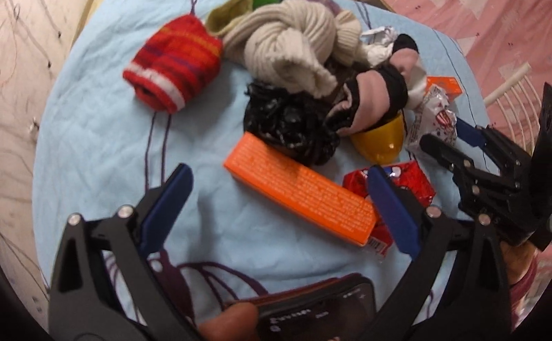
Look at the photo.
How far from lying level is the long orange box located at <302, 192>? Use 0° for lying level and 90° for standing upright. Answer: 4 deg
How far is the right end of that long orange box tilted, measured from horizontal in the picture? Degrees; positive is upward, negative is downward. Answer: -29
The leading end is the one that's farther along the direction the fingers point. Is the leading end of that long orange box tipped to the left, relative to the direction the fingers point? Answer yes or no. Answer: yes
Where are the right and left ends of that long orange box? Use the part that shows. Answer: <375, 229> and <232, 148>
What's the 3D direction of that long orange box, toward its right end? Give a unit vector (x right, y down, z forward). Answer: x=0.85, y=0.52, z=-0.01
